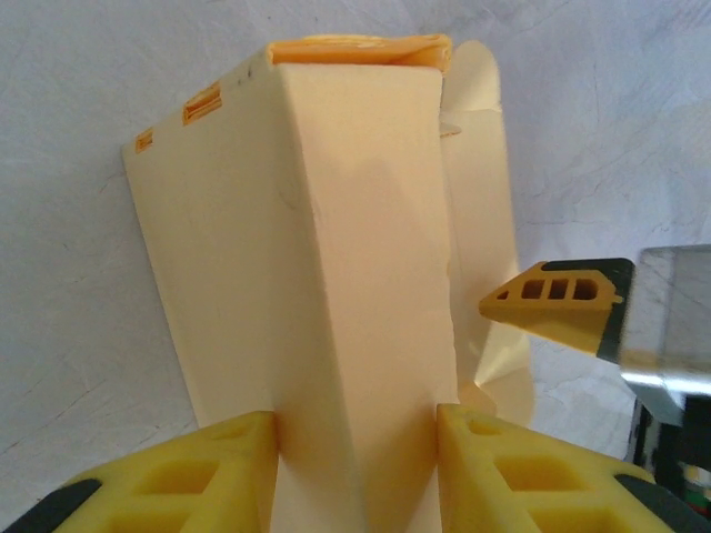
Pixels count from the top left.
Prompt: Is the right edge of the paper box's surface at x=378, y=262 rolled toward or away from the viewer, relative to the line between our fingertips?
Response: away

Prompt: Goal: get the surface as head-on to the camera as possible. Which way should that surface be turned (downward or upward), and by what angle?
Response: turn it 6 deg up

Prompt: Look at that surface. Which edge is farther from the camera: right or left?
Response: right

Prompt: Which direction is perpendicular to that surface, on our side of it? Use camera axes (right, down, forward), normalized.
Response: x=0.61, y=0.08, z=-0.79

